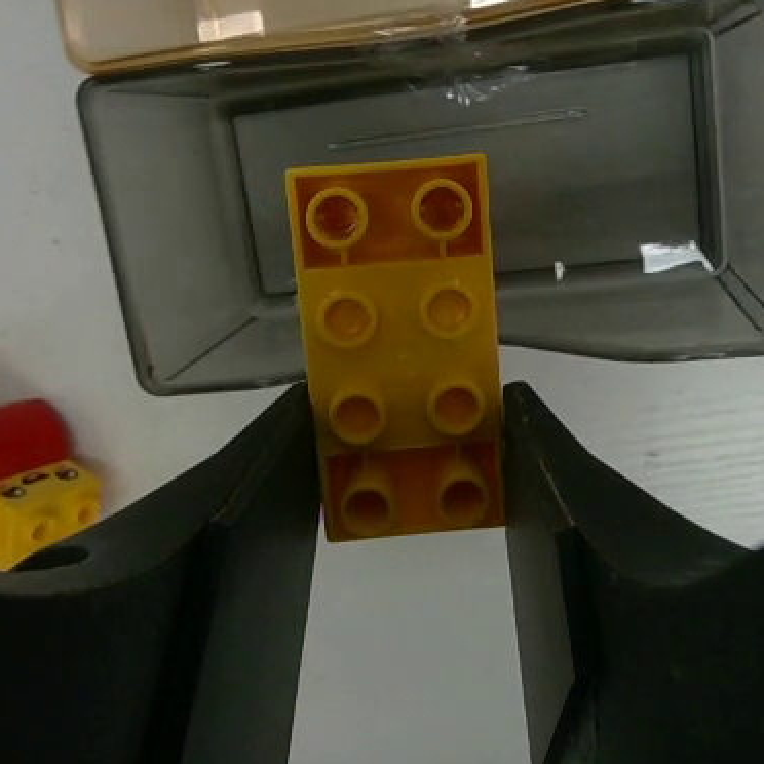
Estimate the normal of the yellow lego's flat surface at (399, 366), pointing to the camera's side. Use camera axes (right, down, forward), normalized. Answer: [-0.04, 0.25, -0.97]
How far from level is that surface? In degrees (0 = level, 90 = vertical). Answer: 12°
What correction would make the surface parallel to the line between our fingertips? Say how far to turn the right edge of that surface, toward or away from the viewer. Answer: turn it toward the viewer by 2°
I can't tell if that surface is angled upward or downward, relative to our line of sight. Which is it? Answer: downward
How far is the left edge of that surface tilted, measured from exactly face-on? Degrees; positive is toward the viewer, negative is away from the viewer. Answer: -1
